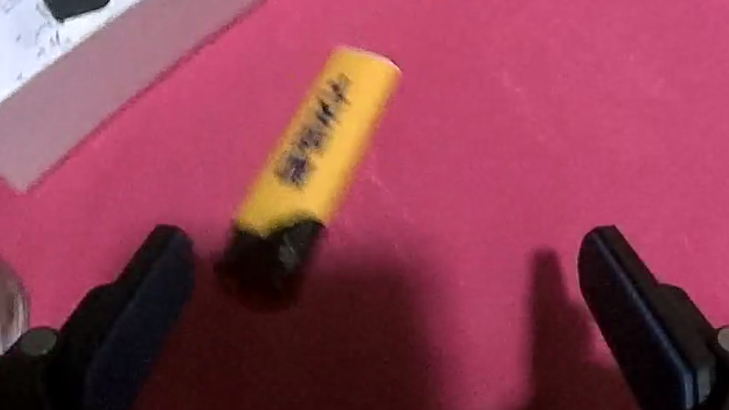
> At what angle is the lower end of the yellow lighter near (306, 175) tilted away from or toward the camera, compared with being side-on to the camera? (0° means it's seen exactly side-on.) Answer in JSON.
{"direction": "toward", "degrees": 20}
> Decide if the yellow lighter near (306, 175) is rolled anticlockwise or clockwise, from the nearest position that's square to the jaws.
Clockwise
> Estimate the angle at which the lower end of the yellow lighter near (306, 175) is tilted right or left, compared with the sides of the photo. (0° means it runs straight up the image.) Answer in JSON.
{"direction": "left", "degrees": 29}
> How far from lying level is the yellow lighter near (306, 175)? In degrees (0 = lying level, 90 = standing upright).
4°
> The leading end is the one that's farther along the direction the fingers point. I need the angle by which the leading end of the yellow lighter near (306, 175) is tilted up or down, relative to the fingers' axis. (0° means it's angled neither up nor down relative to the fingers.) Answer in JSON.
{"direction": "up", "degrees": 41}
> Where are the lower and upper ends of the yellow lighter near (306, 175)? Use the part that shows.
(240, 298) and (375, 52)
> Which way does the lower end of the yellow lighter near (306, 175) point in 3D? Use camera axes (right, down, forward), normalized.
[-0.41, 0.85, -0.32]
